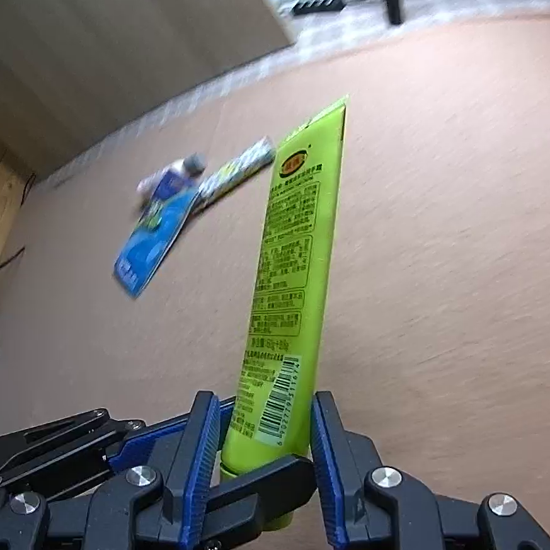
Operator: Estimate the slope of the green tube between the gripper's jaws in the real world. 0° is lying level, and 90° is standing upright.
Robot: 14°
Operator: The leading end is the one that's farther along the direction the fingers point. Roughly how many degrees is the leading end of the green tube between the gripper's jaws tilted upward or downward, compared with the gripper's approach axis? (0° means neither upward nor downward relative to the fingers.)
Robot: 73° up
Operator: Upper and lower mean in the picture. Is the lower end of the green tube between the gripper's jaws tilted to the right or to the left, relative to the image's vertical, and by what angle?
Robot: 8° left
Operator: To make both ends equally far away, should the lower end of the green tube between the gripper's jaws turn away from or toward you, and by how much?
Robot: turn it 6° away from me
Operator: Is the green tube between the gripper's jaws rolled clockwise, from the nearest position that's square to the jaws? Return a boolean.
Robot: true
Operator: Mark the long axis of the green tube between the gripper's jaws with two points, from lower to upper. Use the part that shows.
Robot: (261, 483) and (318, 94)
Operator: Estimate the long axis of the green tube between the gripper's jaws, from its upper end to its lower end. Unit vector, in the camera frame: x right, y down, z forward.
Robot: x=-0.15, y=0.98, z=-0.11
